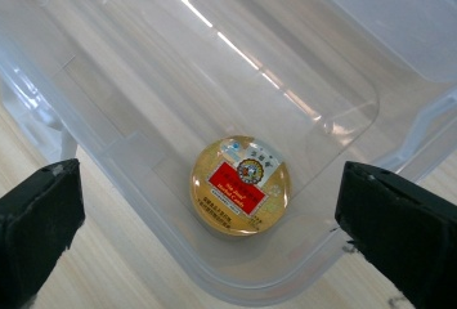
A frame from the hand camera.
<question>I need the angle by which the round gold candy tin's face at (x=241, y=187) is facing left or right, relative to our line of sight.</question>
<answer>7 deg right</answer>
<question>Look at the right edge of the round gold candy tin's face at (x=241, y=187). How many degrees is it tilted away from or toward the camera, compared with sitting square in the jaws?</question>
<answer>5 deg toward the camera</answer>
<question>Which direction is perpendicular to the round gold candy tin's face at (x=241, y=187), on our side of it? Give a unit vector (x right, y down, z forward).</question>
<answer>(0.08, -0.13, -0.99)</answer>
